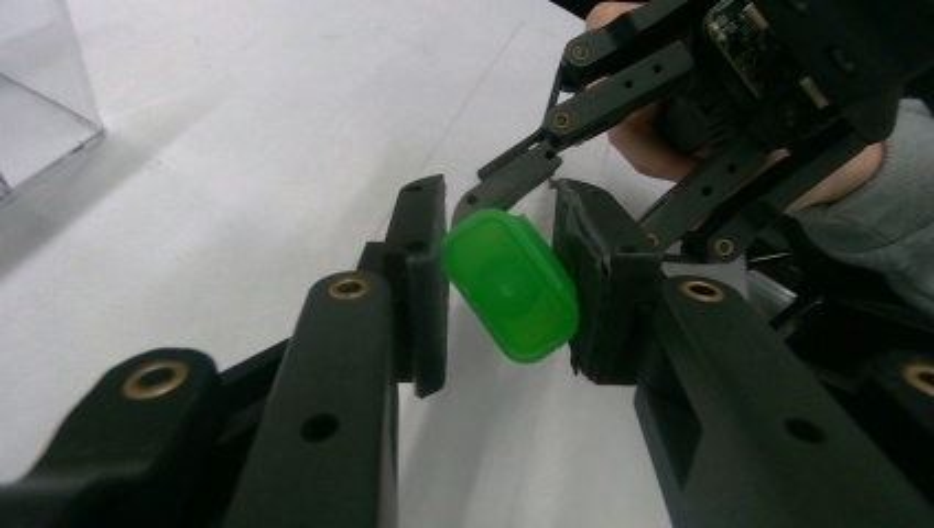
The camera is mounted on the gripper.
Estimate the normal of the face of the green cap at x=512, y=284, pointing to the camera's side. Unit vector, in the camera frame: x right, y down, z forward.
(-0.12, 0.11, -0.99)
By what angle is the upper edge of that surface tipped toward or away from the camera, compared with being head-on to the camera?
9° toward the camera
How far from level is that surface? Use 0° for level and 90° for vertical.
49°
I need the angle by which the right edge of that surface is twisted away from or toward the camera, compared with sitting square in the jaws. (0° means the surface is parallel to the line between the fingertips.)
7° toward the camera
